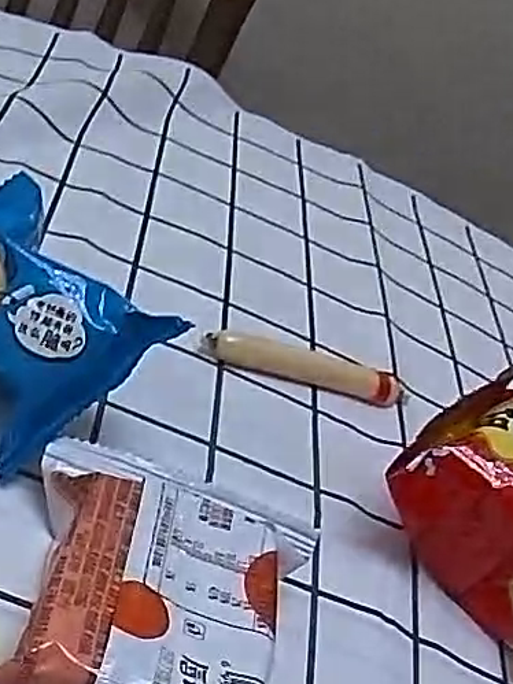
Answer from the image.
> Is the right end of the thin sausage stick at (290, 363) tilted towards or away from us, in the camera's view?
away from us
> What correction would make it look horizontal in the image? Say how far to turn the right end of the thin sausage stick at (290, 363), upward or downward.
turn it 14 degrees upward
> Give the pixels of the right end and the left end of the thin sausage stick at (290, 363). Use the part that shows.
(400, 393) and (179, 337)
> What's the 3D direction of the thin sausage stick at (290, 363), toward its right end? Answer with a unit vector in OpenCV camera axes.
x=0.88, y=0.19, z=0.43
